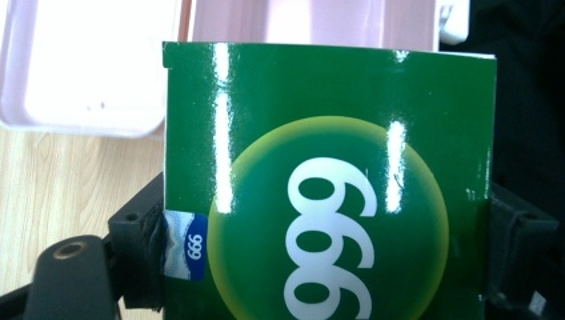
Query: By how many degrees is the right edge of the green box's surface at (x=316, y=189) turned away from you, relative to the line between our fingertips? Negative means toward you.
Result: -2
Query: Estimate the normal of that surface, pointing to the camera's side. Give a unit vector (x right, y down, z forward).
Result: (-0.03, 0.04, -1.00)
